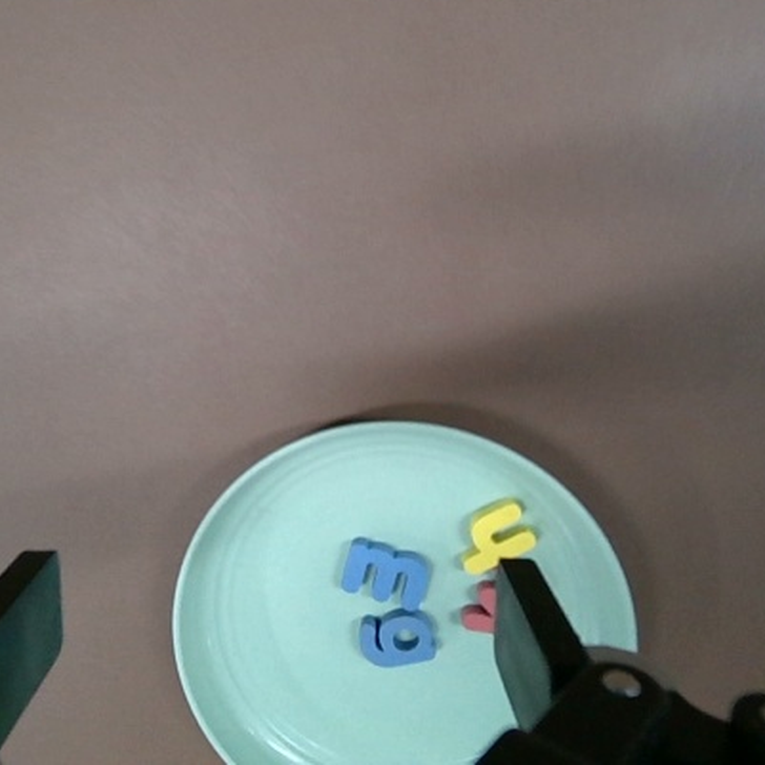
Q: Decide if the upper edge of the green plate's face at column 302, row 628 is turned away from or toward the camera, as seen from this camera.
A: toward
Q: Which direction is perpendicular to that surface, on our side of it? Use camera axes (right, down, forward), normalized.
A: [-0.03, 0.22, -0.97]
